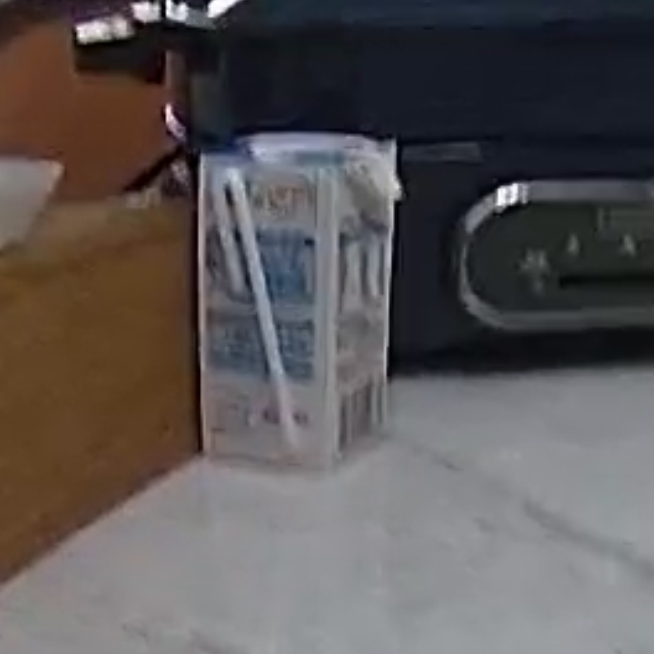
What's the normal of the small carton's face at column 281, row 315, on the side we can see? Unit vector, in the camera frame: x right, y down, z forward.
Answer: x=-0.47, y=0.26, z=-0.84
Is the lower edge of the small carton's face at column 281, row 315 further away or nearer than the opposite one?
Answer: Further away
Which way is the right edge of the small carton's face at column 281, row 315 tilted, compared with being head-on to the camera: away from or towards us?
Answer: Towards
